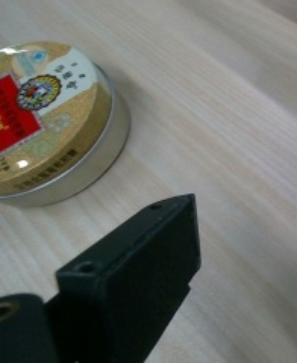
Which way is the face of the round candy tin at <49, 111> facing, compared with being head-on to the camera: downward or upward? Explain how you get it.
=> Normal (right, down, forward): [-0.46, -0.39, -0.79]
Result: up
